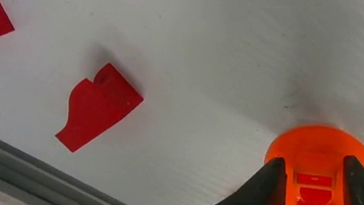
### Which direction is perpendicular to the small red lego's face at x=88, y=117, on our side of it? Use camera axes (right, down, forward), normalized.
(-0.38, 0.44, -0.81)

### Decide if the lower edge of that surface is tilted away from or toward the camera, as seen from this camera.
Away from the camera

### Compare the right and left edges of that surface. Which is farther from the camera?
The left edge

